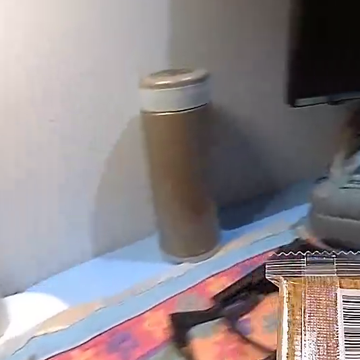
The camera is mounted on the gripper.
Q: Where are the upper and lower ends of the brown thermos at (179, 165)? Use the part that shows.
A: (172, 68) and (191, 261)
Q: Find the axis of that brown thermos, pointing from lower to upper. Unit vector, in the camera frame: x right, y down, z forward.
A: [-0.11, -0.90, -0.42]
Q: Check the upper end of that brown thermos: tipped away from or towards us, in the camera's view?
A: towards us
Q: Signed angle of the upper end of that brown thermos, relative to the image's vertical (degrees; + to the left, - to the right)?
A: 6
